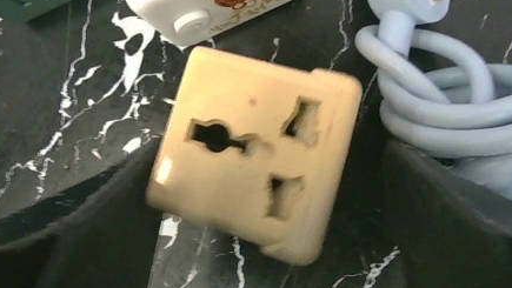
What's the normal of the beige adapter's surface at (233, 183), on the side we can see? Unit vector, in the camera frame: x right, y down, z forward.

x=-0.17, y=-0.05, z=-0.98

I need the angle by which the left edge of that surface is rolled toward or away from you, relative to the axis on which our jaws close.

Away from me by 6°.

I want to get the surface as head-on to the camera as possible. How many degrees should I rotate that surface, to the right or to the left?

Turn it to the right by 12°.

